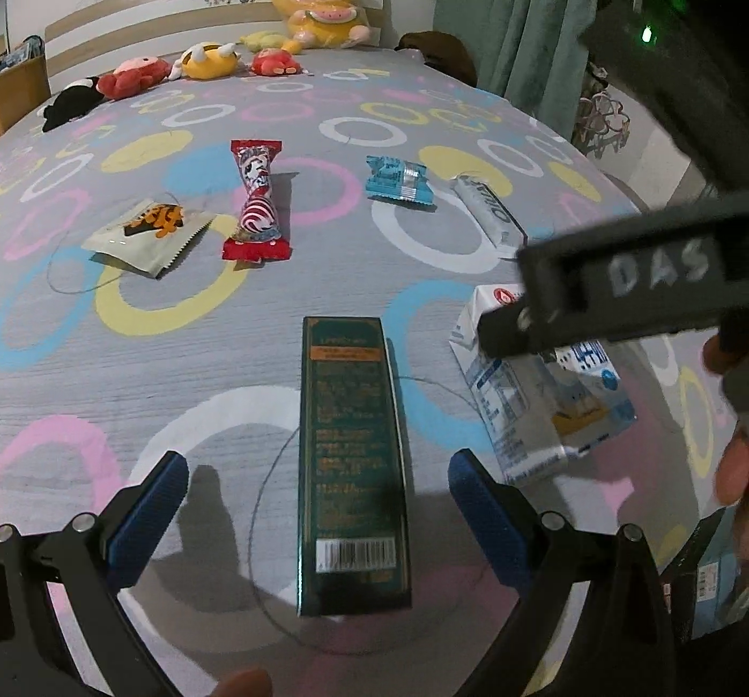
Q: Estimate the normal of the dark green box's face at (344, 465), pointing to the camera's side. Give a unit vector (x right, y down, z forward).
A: x=0.20, y=-0.61, z=-0.77
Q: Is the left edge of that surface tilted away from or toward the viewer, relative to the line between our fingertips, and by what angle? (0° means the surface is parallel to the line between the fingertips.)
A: 3° toward
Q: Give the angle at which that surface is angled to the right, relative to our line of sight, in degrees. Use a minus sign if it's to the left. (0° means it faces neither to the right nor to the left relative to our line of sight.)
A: 8
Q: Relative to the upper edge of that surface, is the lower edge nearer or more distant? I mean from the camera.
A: Nearer
